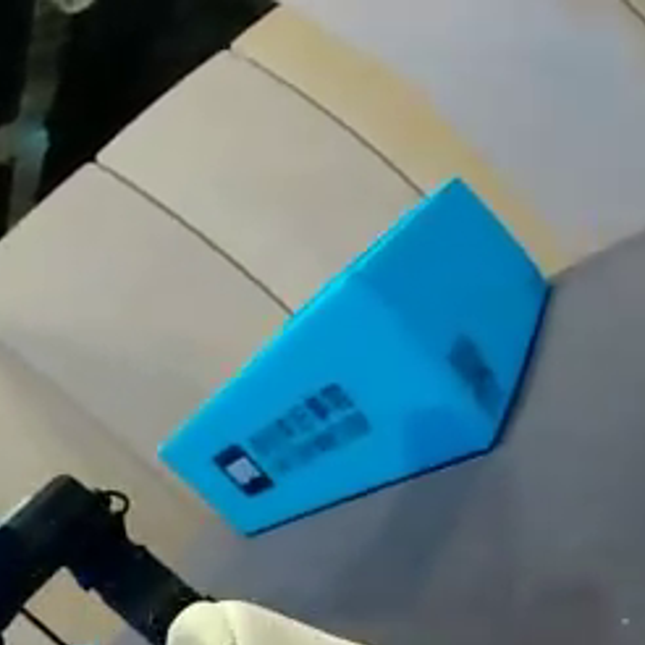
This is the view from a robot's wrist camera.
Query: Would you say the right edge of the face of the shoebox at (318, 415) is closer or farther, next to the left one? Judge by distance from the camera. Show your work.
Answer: Normal (right, down, forward): [-0.45, 0.47, -0.76]
Result: Closer
